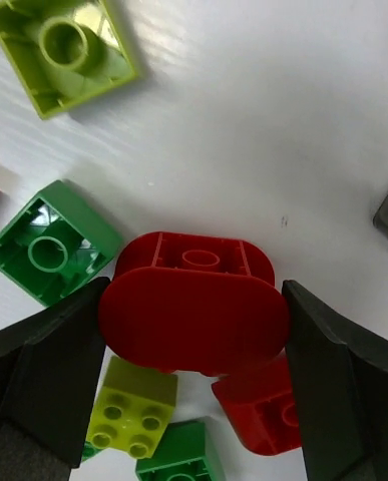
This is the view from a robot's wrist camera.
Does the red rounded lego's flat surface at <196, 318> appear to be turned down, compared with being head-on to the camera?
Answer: Yes.
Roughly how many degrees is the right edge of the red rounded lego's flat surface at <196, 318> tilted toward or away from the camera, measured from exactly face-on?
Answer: 2° toward.
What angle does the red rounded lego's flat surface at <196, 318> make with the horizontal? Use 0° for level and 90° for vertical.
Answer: 1°.
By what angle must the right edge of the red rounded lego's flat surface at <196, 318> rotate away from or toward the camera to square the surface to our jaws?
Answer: Turn it 1° toward the camera.
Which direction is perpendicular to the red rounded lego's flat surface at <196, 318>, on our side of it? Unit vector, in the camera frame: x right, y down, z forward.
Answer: (-0.03, 0.35, -0.94)
